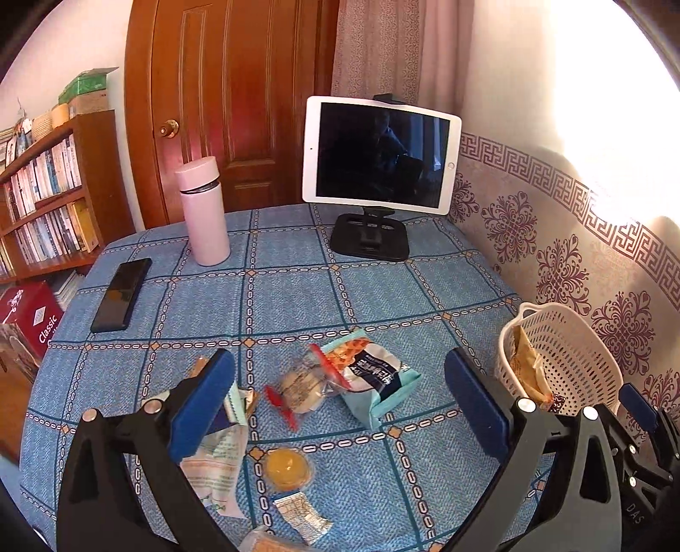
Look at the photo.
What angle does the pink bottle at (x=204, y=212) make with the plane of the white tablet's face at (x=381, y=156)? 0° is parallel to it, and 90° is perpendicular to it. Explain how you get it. Ends: lower (x=215, y=264); upper (x=196, y=159)
Axis, upper to lower (right, down, forward): (-0.08, 0.77, 0.63)
Other normal: (0.00, 0.48, -0.88)
Result: 10 degrees
